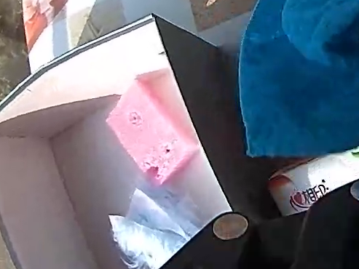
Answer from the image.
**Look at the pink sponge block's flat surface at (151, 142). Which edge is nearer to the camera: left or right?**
right

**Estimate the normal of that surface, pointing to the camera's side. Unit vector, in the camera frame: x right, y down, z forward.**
(-0.52, 0.06, -0.85)

